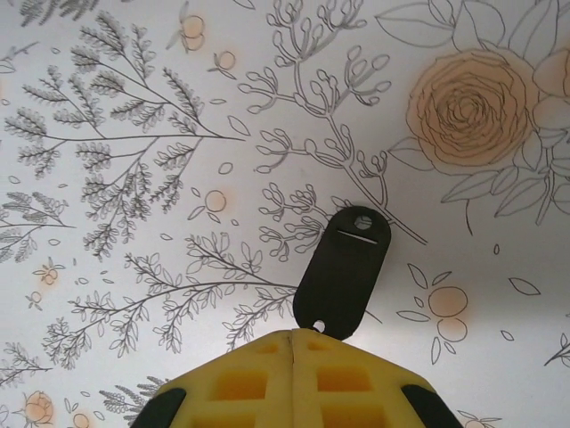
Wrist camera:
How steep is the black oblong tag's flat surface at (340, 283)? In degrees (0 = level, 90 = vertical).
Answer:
26 deg
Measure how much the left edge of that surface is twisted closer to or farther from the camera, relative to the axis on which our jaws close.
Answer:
Farther from the camera by 12 deg
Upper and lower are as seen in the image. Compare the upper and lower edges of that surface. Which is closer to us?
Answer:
The lower edge
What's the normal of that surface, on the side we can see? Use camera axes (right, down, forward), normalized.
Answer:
(-0.21, -0.37, -0.91)
